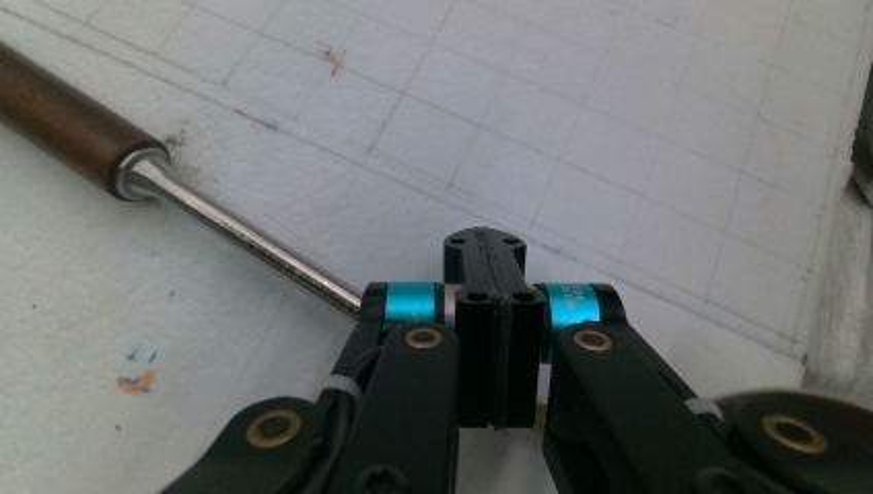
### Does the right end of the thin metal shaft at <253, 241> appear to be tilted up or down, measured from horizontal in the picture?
Down

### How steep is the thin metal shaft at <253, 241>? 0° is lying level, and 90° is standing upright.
2 deg

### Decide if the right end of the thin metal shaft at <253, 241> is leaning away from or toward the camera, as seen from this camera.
Toward

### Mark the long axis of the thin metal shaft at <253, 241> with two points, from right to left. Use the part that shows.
<362, 308> and <124, 162>

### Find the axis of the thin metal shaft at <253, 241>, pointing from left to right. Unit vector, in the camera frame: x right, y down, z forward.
[0.86, 0.50, -0.09]

